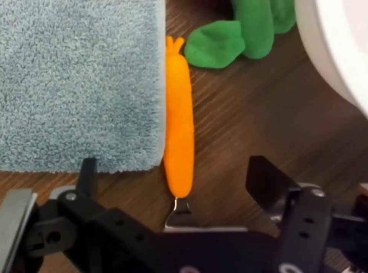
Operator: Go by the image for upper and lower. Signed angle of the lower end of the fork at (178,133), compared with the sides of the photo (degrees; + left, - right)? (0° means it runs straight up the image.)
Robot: -1
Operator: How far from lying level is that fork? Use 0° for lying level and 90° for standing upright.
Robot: 4°
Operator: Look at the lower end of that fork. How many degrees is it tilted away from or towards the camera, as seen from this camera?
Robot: away from the camera by 10°
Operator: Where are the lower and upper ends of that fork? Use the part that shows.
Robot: (180,230) and (176,35)
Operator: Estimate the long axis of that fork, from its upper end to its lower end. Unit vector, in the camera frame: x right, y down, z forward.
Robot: x=0.02, y=0.99, z=0.16
